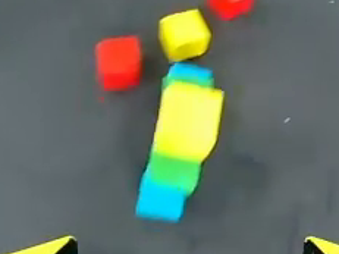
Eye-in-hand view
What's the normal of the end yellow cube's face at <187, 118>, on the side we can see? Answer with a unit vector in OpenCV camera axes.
(0.01, -0.28, -0.96)

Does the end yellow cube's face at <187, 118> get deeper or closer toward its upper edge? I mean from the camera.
Deeper.

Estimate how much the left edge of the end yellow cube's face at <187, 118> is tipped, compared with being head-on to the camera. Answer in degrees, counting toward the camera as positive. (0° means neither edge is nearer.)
4

